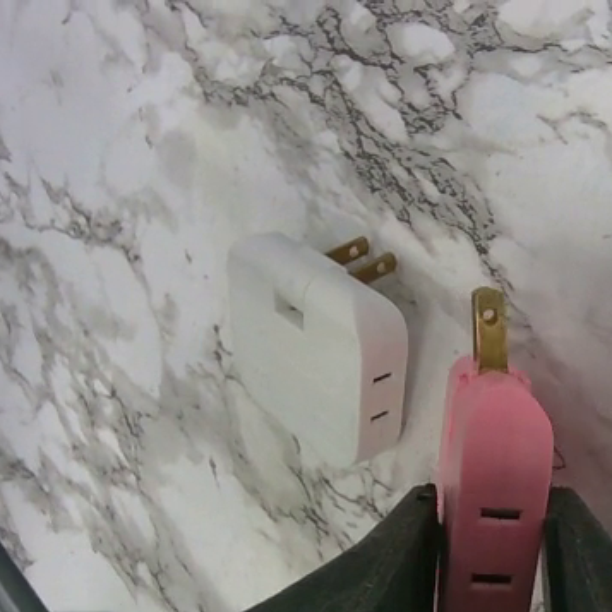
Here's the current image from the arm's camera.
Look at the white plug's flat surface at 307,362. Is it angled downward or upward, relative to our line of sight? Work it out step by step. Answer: Normal (right, down, forward): (-0.83, 0.22, -0.52)
Result: Downward
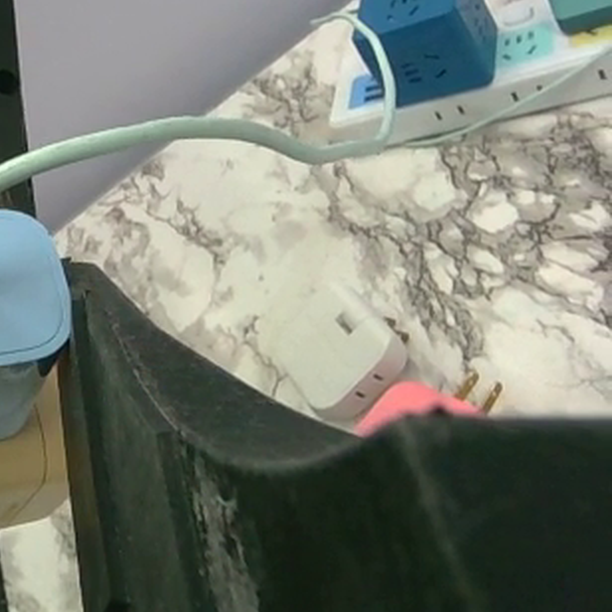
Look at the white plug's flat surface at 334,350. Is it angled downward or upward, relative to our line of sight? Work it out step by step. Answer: Normal (right, down, forward): (-0.62, -0.42, -0.67)
Result: Upward
